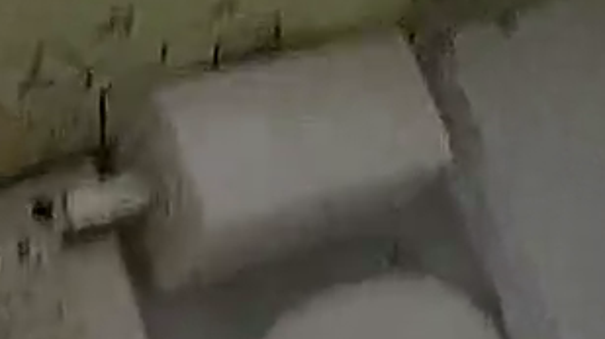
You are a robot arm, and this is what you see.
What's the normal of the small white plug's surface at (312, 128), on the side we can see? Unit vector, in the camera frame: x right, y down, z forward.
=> (0.33, -0.31, -0.89)
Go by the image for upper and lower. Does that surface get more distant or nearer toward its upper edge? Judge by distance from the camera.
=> More distant
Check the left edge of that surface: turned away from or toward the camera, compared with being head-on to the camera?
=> Toward the camera
